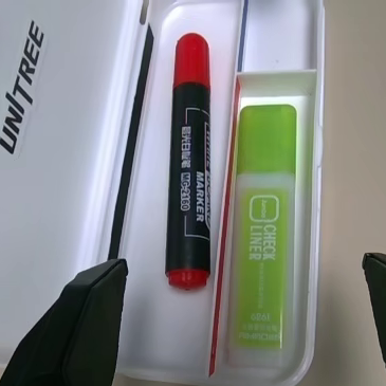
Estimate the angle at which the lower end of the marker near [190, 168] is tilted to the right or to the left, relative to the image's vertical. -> 1° to the left
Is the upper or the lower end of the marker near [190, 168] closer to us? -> the lower end
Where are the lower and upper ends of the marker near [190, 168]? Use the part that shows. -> [187, 289] and [193, 33]
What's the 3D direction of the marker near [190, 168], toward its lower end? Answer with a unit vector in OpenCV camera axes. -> x=-0.02, y=0.90, z=-0.44
